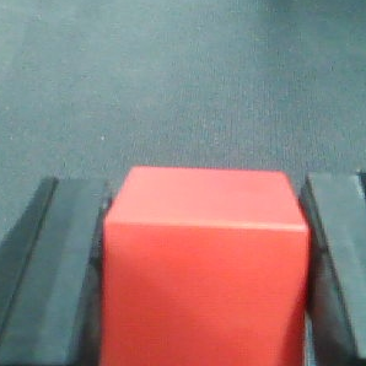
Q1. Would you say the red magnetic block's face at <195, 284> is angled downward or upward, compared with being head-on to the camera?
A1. Down

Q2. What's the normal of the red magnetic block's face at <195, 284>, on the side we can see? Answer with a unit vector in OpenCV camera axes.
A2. (-0.03, 0.37, -0.93)

